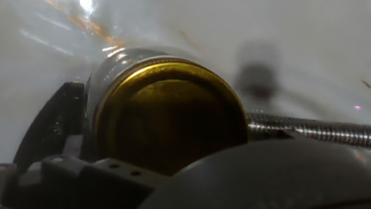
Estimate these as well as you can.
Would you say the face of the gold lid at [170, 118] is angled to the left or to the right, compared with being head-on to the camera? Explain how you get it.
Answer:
Normal (right, down, forward): (0.22, 0.14, -0.97)
Result: To the right.
